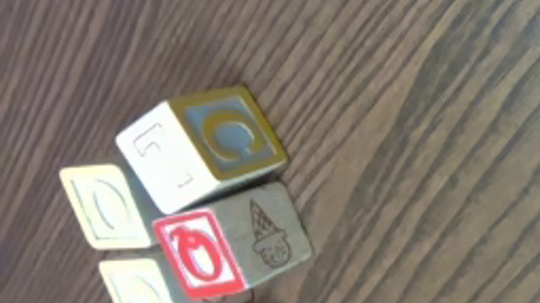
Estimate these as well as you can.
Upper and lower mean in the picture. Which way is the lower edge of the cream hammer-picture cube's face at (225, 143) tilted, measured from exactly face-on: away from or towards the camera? towards the camera
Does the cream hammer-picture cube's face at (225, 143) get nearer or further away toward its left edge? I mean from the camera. nearer
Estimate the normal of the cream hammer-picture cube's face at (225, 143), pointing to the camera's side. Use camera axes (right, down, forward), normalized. (0.53, -0.38, -0.75)
